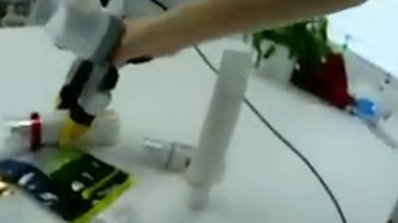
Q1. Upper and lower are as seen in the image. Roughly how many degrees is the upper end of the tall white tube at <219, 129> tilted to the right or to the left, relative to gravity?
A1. 1° to the left

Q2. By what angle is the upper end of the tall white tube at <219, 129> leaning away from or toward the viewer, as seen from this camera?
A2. 22° toward the viewer

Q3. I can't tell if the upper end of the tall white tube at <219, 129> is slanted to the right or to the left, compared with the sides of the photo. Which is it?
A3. to the right

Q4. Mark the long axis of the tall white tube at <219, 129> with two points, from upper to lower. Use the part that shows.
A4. <241, 50> and <190, 206>

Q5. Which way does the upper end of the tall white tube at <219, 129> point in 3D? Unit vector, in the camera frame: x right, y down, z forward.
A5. [0.27, -0.91, -0.32]

